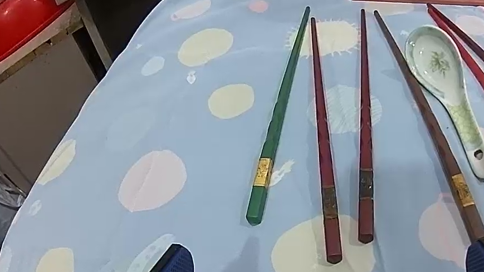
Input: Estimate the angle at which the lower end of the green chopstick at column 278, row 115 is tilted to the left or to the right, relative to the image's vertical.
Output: to the left by 15°
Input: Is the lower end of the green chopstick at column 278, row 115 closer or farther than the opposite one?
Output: closer
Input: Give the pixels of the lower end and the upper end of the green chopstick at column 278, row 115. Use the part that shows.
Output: column 251, row 224 and column 308, row 6
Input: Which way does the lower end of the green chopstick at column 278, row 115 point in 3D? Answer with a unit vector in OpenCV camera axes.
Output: (-0.24, 0.71, -0.66)
